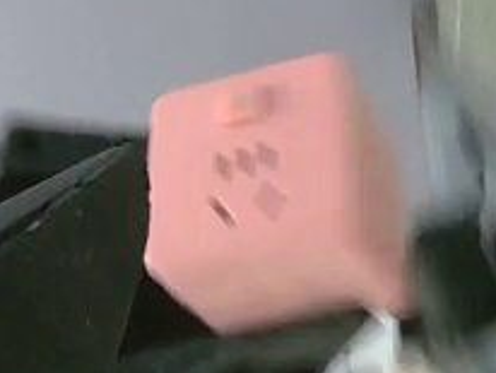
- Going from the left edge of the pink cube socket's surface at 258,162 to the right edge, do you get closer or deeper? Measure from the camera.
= Closer.
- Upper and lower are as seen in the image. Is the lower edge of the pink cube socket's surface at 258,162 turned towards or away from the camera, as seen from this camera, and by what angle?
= Towards the camera by 29 degrees.
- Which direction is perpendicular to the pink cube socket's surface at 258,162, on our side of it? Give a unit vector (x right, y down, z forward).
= x=-0.41, y=-0.42, z=-0.81
